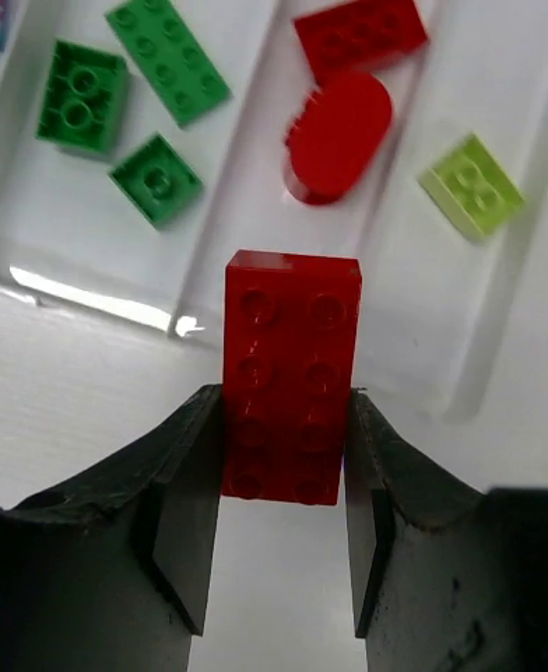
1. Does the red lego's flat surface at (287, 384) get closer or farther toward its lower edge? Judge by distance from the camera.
farther
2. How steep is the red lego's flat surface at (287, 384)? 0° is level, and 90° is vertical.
18 degrees
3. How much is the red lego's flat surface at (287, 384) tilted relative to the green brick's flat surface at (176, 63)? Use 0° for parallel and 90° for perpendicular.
18 degrees
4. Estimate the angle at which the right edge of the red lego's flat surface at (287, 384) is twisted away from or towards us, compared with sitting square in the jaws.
2 degrees away from us
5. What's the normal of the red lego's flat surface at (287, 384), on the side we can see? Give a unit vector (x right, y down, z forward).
[-0.02, 0.33, -0.94]
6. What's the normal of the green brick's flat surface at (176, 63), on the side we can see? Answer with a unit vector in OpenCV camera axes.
[0.07, 0.03, -1.00]
